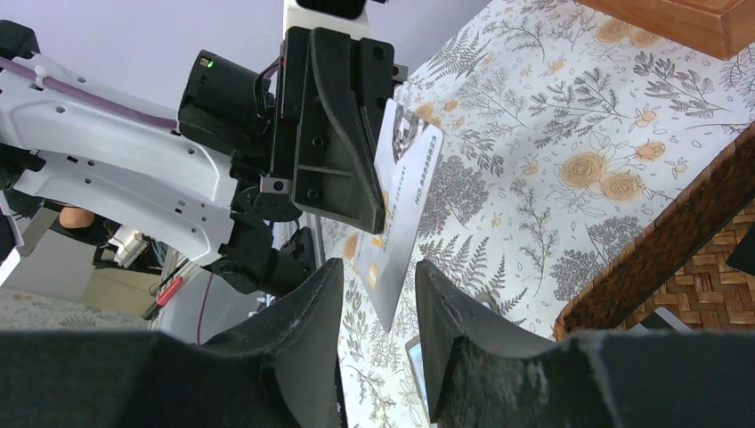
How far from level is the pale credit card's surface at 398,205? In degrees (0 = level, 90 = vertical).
32°
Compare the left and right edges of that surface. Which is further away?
left
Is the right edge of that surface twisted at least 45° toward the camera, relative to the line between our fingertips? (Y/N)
Y
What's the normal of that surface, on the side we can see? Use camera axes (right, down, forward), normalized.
[-0.92, -0.05, -0.38]
